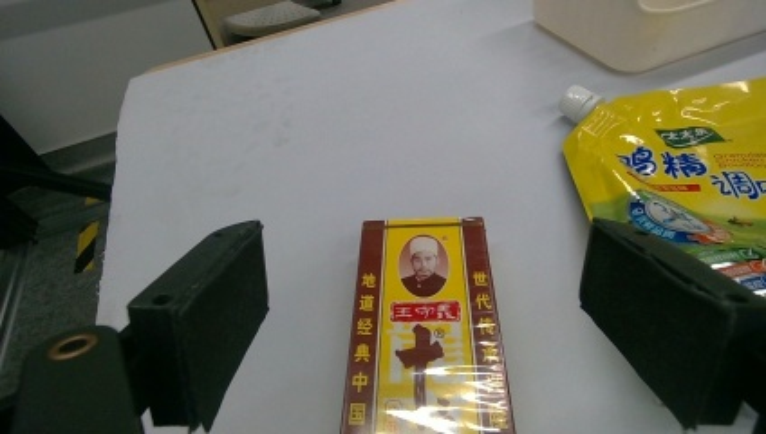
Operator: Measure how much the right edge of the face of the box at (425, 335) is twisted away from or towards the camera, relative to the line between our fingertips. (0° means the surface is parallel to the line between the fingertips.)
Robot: Towards by 5°
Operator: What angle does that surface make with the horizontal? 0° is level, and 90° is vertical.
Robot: 1°
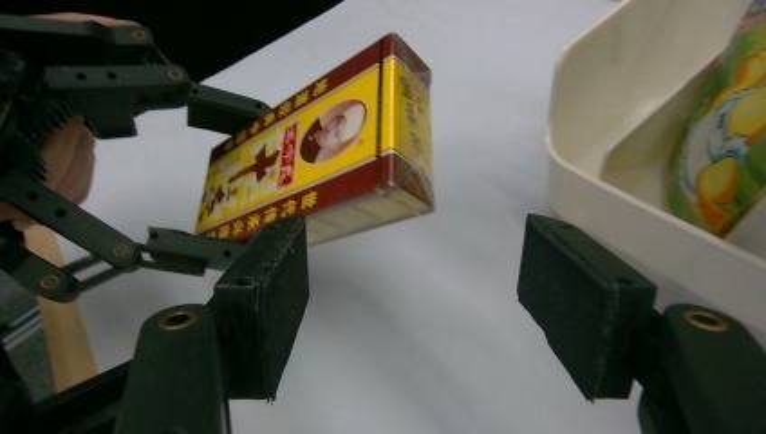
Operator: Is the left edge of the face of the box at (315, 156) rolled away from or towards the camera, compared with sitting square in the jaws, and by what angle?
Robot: Away by 39°
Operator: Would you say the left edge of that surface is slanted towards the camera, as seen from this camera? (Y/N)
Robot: N
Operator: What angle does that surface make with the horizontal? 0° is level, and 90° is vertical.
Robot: 32°
